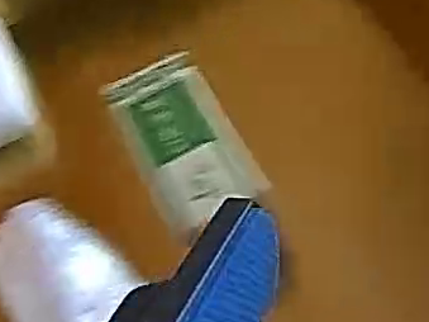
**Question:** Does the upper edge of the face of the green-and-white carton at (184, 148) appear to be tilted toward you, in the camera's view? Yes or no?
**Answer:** No

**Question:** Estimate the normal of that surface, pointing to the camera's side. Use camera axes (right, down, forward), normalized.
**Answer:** (-0.26, -0.55, -0.79)

